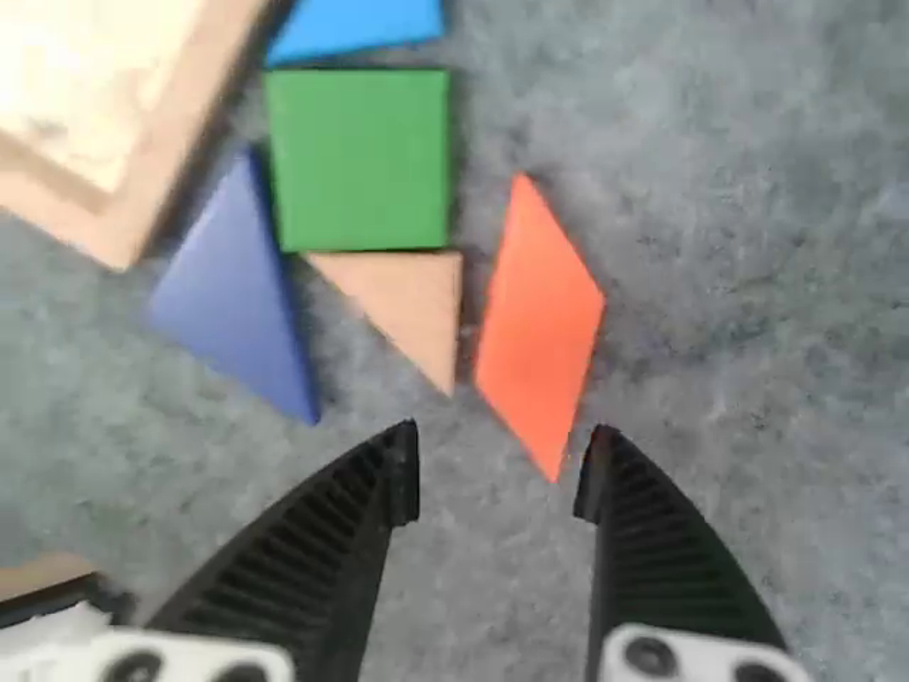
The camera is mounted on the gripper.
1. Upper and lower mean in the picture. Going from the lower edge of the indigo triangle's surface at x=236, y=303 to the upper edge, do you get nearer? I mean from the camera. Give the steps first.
Normal (right, down, forward): (0.03, 0.38, -0.92)
Result: yes
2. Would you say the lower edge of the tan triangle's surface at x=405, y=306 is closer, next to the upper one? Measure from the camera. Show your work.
Normal (right, down, forward): (0.05, 0.37, -0.93)
Result: no
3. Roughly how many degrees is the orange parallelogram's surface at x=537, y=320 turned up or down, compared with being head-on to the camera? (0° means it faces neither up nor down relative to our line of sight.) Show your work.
Normal (right, down, forward): (0.08, 0.33, -0.94)
Result: 18 deg down
